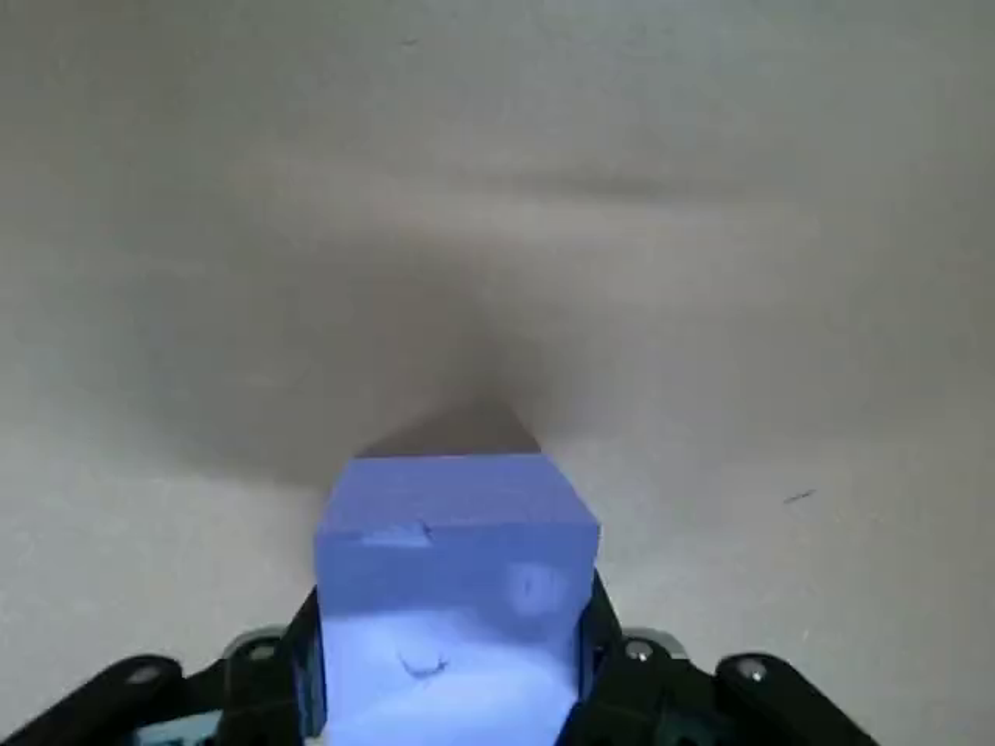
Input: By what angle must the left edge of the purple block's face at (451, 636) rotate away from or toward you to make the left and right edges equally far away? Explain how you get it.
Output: Normal (right, down, forward): x=0.12, y=0.12, z=-0.99
Result: Turn it 3° away from me
